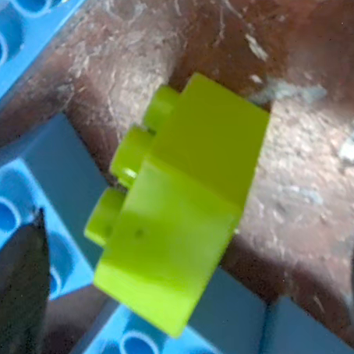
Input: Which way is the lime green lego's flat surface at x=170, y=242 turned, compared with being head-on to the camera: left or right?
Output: left
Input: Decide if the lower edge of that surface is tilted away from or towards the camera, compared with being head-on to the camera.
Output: away
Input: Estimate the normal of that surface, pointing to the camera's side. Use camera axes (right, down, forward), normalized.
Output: [-0.28, 0.55, -0.79]
